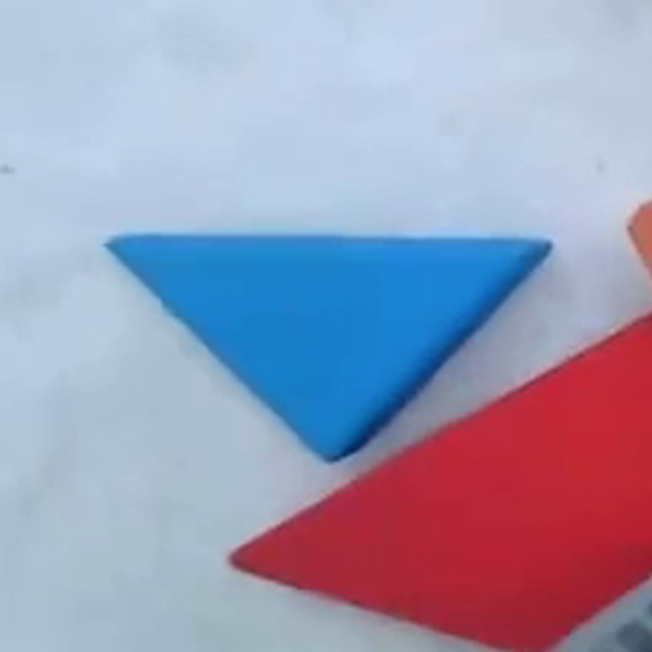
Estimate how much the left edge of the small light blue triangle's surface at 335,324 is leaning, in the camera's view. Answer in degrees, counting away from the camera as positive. 24
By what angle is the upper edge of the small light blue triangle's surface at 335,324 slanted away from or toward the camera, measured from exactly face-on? 8° toward the camera
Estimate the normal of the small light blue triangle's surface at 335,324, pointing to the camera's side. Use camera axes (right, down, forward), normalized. [-0.40, 0.13, -0.91]
